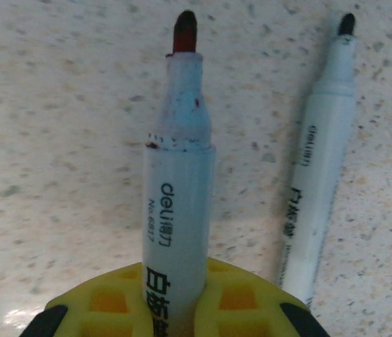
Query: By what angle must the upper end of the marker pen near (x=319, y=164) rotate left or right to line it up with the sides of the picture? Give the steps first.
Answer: Ends: upper (x=351, y=13); lower (x=290, y=298)
Result: Turn it left by 12 degrees
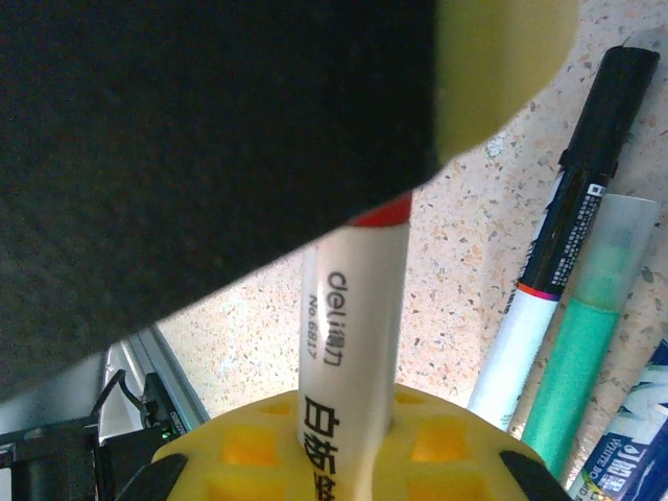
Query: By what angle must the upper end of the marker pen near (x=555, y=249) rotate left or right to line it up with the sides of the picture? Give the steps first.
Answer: Ends: upper (x=637, y=47); lower (x=485, y=420)
Result: Turn it left by 22 degrees
